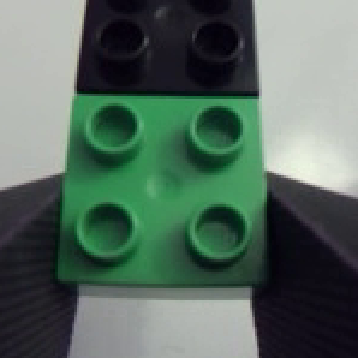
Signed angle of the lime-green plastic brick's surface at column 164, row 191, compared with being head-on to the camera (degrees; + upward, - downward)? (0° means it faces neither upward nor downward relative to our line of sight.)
19
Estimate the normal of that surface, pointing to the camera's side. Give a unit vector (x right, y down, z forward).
(0.01, -0.35, -0.94)
